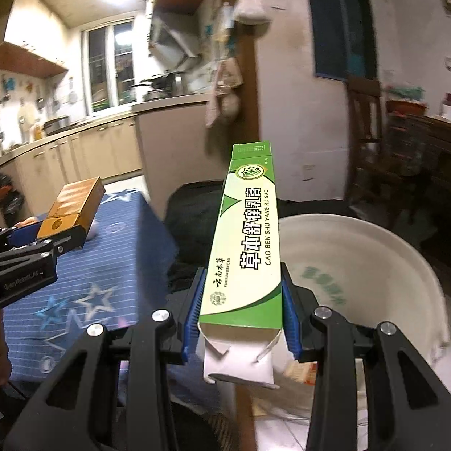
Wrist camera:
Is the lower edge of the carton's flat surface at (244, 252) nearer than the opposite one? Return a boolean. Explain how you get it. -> Normal (right, down, forward): [-0.11, -0.69, -0.72]
Result: True
